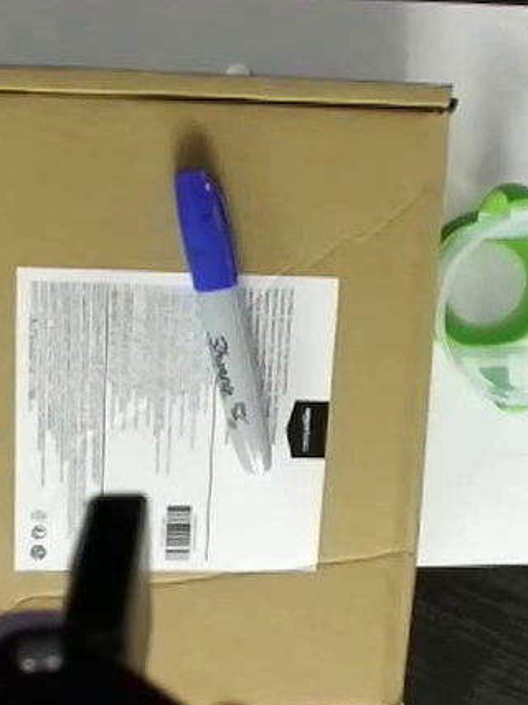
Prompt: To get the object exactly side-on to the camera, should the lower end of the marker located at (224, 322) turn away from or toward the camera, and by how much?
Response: turn it toward the camera by 18°

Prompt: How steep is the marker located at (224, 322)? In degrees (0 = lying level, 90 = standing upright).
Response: 5°

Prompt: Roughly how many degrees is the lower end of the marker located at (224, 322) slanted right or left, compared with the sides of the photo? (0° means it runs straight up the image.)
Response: right by 12°

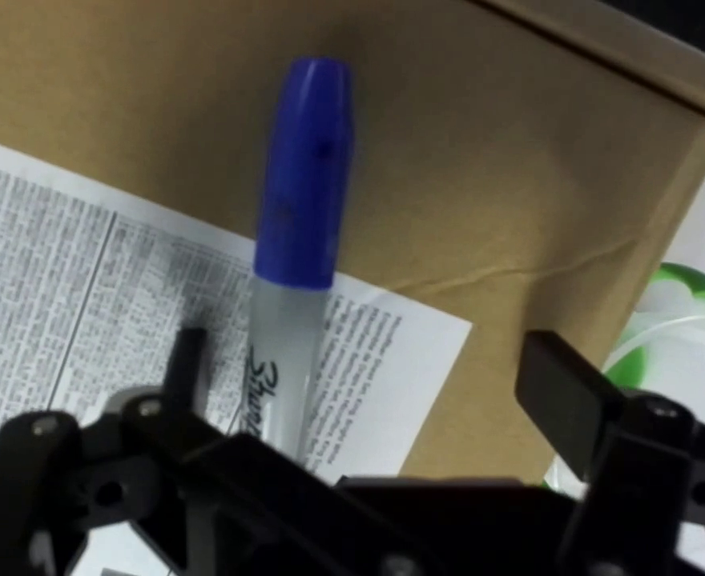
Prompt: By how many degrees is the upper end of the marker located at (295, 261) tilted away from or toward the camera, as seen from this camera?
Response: toward by 12°

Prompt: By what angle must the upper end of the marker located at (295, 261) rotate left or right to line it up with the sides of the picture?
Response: turn it left by 8°

